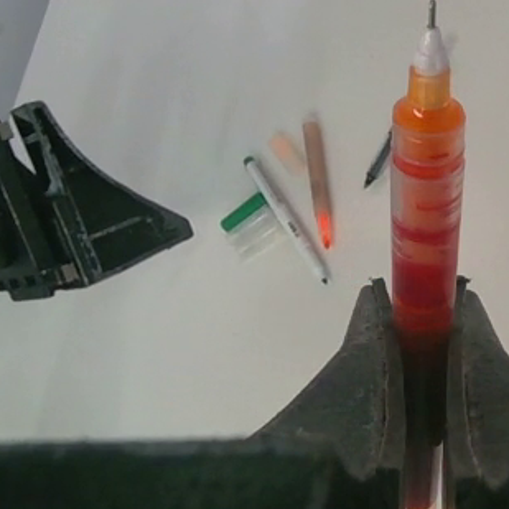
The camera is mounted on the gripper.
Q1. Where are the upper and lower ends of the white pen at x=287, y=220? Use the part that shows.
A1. x=246, y=158 and x=328, y=282

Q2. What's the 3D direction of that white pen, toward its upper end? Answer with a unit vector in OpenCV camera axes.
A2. x=-0.42, y=-0.71, z=0.57

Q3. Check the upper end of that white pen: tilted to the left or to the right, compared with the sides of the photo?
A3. left

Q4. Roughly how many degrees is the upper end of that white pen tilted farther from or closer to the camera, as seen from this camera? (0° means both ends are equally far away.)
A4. farther by 36°

